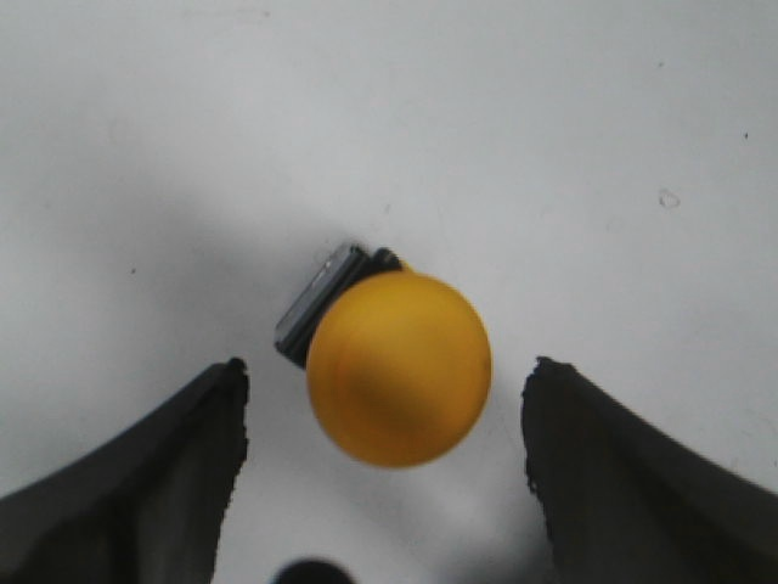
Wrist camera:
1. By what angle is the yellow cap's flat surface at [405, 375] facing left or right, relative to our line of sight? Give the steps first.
Normal (right, down, forward): [0.25, 0.08, -0.97]
Result: 16° right.
